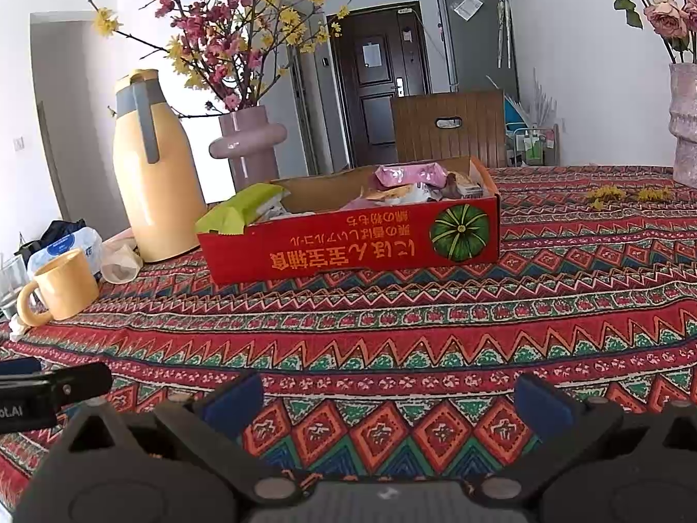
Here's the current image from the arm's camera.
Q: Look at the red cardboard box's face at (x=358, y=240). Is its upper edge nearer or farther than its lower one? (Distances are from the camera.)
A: nearer
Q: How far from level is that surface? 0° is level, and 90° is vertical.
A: 86 degrees
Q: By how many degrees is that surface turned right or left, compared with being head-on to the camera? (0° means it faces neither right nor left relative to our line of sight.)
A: 10 degrees left
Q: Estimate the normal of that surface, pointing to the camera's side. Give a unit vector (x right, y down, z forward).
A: [-0.18, 0.48, -0.86]
